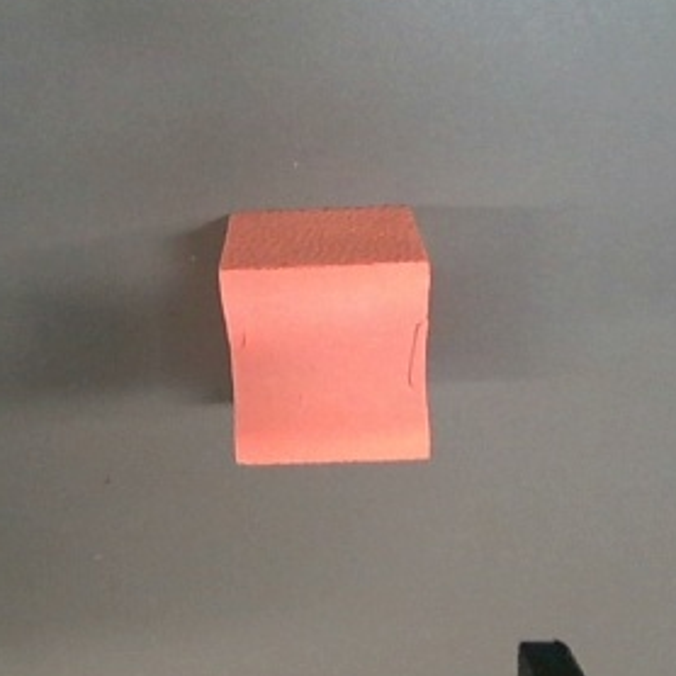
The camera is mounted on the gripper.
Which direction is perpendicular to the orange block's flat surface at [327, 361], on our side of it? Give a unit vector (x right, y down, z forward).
[0.00, 0.32, -0.95]

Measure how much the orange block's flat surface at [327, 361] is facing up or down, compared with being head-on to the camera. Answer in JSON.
{"direction": "down", "degrees": 20}

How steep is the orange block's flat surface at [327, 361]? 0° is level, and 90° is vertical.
5 degrees

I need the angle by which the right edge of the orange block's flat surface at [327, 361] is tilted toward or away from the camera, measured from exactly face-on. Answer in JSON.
{"direction": "toward", "degrees": 1}

